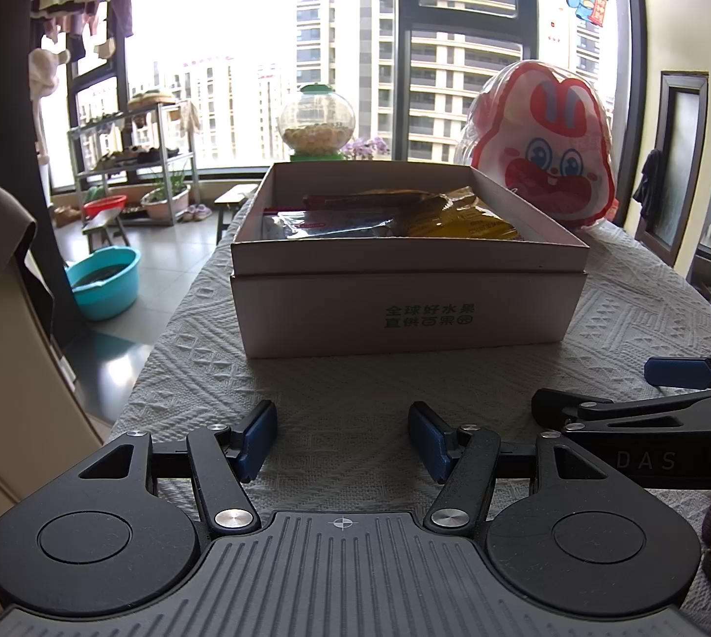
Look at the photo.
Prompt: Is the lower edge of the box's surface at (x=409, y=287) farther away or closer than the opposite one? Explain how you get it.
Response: Normal (right, down, forward): x=0.10, y=0.62, z=-0.78
Result: Farther away

